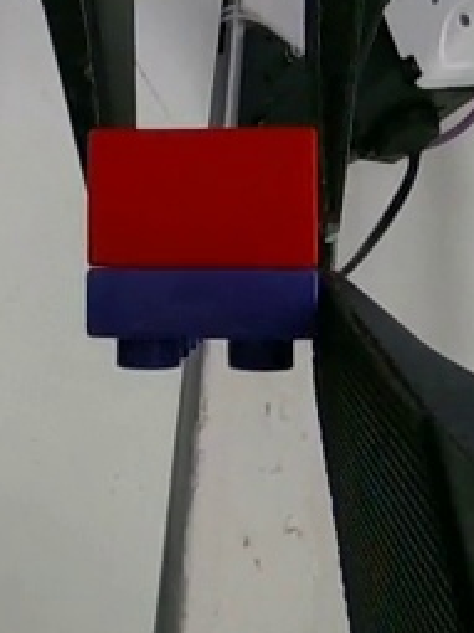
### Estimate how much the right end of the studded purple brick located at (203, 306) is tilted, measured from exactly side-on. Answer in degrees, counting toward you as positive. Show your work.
Ends: right (319, 305); left (87, 307)
Axis, left to right (right, down, forward): [1.00, -0.01, -0.02]
Result: 3

